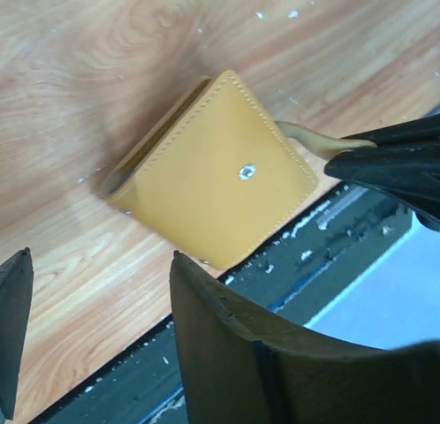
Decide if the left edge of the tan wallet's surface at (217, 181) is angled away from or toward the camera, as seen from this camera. Toward the camera.
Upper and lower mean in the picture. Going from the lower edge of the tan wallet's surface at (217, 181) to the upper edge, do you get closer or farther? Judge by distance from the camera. Closer.
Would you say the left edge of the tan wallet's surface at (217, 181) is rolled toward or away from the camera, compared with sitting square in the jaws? Toward the camera.
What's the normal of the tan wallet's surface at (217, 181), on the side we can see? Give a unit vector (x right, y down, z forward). (0.51, 0.50, -0.70)
